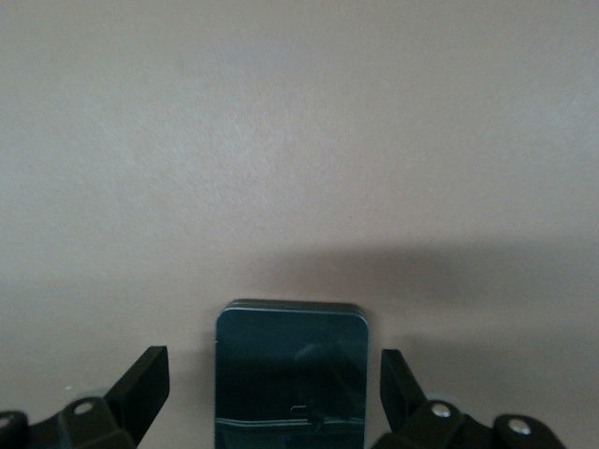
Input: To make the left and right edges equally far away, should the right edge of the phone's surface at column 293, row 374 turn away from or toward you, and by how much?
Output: Turn it 6° away from me.
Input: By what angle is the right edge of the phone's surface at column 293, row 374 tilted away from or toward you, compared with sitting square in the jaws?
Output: 5° toward.
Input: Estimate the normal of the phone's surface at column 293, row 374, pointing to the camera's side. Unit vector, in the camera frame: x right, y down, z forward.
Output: x=-0.09, y=0.03, z=-1.00
